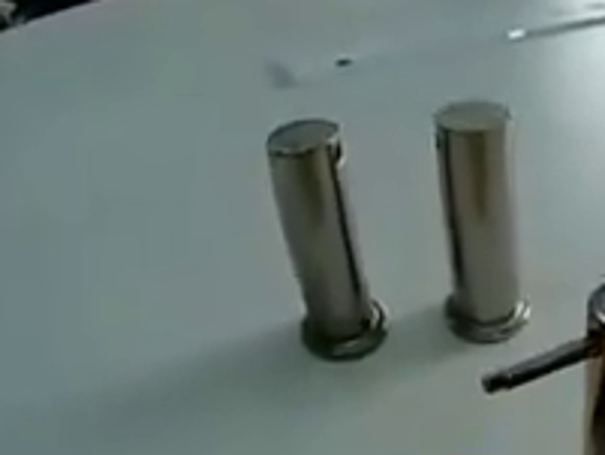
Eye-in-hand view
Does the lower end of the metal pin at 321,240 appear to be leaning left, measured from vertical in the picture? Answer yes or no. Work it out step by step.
Ends: lower 355,357; upper 294,121
Result: no

